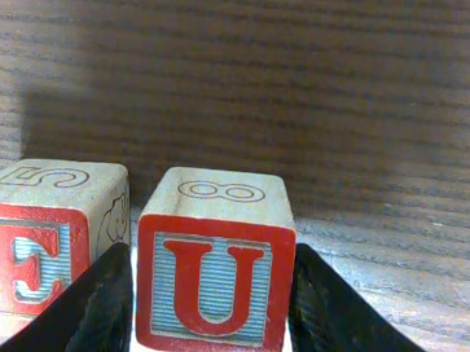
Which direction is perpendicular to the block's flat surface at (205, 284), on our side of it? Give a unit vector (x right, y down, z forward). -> [0.00, 0.23, -0.97]
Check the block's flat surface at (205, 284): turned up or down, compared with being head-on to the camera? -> Down.
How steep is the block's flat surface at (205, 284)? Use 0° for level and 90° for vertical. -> 5°.
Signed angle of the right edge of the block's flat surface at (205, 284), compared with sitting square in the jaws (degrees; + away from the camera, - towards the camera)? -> -4
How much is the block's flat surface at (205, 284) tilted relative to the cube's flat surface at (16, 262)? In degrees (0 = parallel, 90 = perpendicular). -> 3°.
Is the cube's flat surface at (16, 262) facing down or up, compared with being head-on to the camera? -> Down.
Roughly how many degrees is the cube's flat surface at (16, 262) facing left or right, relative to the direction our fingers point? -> Left by 4°.
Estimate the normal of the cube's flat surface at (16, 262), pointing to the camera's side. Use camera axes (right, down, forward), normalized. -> [0.00, 0.29, -0.96]
